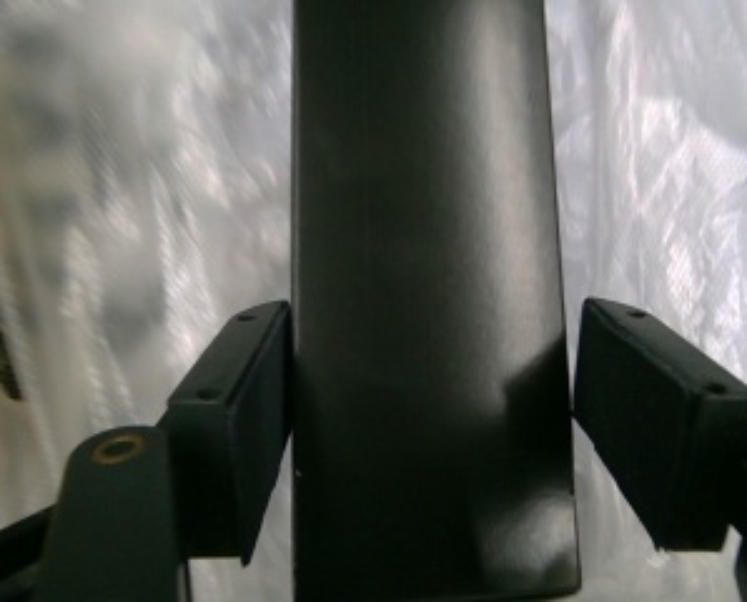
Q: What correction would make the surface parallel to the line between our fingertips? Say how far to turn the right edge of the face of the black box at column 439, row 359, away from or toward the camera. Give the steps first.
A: Normal (right, down, forward): x=0.00, y=-0.20, z=-0.98
Line between the fingertips: x=1.00, y=0.01, z=-0.02
Result: turn it toward the camera by 2°
